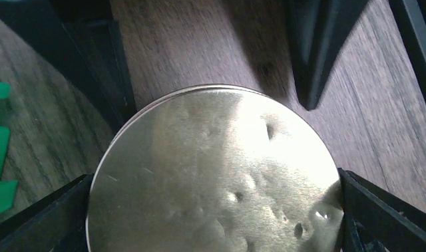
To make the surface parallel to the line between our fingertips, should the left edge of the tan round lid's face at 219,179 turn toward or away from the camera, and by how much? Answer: Turn it away from the camera by 5°
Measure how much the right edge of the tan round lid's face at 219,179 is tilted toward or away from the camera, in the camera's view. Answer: Away by 5°
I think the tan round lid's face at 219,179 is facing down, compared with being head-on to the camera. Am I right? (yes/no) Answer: Yes
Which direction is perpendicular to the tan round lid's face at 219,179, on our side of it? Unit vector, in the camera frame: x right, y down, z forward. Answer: [0.06, 0.11, -0.99]
